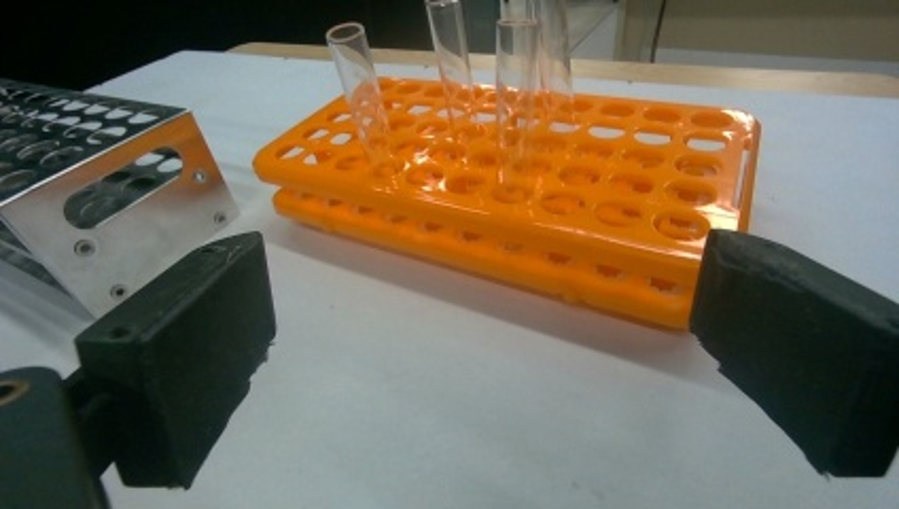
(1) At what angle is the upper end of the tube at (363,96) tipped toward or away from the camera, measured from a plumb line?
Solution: 12° toward.
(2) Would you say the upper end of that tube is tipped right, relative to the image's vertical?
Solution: No.
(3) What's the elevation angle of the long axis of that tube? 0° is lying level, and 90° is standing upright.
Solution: 78°.
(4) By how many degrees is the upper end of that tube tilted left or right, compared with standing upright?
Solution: 2° left.
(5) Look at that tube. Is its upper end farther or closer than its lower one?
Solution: Closer.
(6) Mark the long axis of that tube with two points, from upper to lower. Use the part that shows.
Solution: (343,23) and (381,162)
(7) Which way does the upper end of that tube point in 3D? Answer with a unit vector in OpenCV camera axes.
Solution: [-0.09, -0.59, -0.80]
